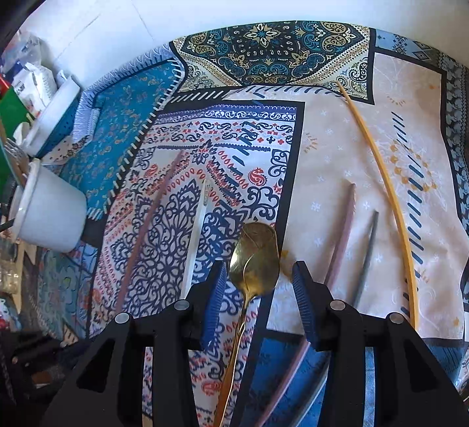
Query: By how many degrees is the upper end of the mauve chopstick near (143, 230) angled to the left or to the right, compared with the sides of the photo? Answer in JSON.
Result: {"direction": "right", "degrees": 22}
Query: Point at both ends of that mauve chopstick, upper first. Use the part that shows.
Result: (183, 150) and (117, 314)
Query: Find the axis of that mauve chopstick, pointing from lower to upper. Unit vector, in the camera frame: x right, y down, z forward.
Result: x=0.38, y=-0.90, z=0.19
